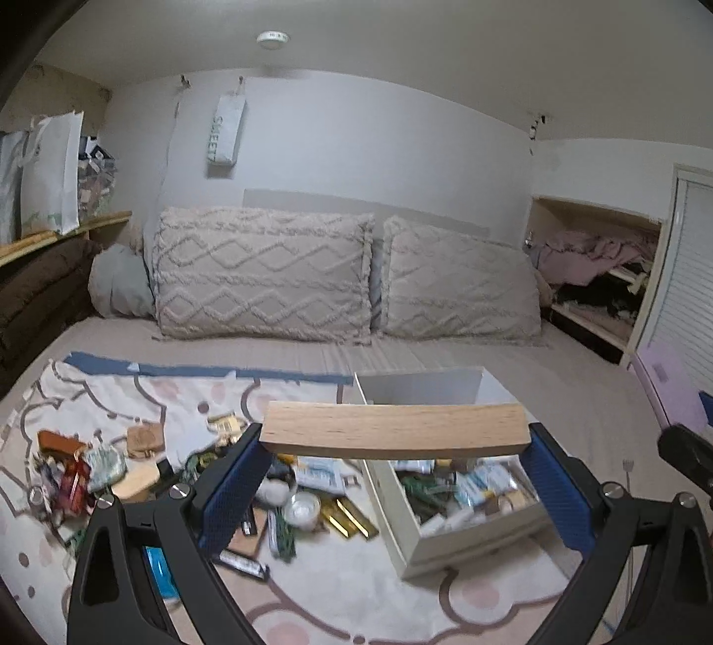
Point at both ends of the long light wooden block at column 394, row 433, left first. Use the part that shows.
column 261, row 426 and column 528, row 427

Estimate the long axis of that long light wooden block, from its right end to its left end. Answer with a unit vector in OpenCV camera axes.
(-0.99, 0.00, 0.12)

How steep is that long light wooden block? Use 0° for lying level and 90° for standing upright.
8°

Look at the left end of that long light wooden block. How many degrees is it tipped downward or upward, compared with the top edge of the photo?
0°

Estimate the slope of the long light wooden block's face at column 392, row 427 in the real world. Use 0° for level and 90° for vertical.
29°

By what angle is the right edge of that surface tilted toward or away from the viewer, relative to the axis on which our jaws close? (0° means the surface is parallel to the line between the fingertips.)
1° toward

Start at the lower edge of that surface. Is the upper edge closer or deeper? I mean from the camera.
deeper

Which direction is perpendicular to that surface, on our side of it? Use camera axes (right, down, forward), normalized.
(-0.09, -0.67, -0.74)

